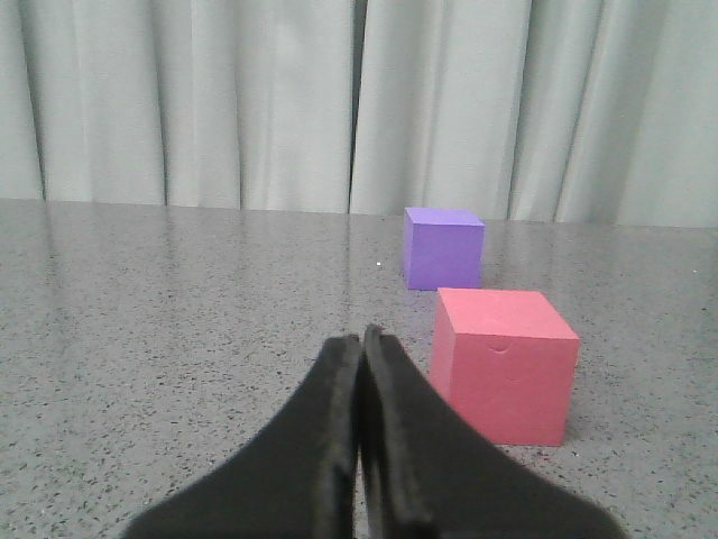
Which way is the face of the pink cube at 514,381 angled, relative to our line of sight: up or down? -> Down
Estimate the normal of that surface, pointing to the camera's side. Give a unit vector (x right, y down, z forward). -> x=-0.01, y=0.35, z=-0.94
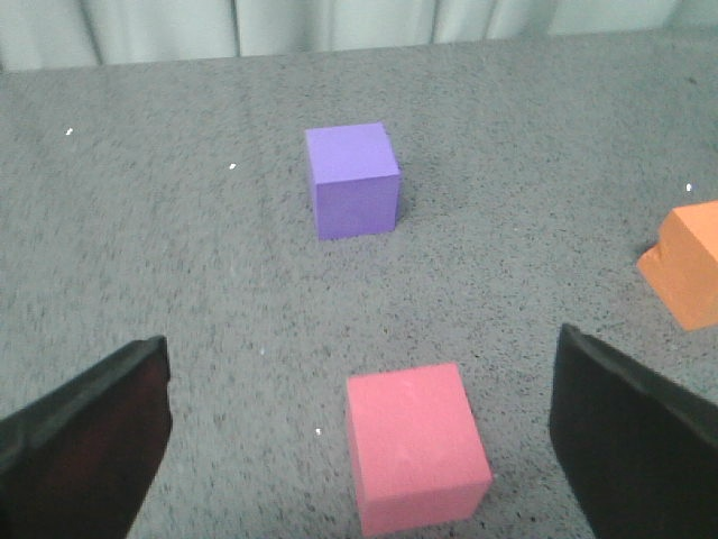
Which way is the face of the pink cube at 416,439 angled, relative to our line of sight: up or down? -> Up
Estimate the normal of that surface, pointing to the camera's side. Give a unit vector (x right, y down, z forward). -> x=0.02, y=-0.61, z=-0.79
